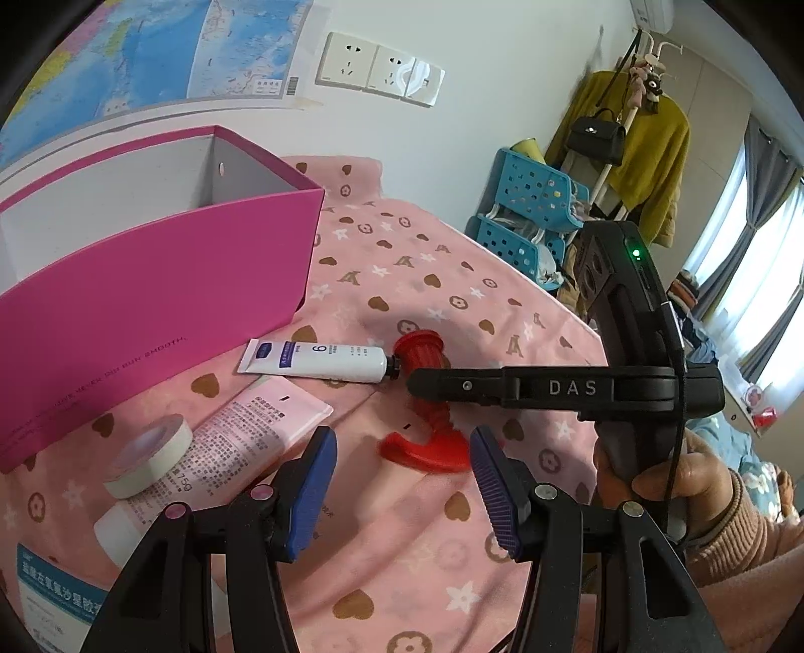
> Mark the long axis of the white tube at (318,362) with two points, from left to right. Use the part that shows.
(238,355) and (398,369)
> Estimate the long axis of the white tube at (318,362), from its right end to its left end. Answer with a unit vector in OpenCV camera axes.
(-0.98, -0.10, -0.18)
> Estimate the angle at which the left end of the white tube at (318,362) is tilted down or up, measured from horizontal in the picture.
Up by 5 degrees.
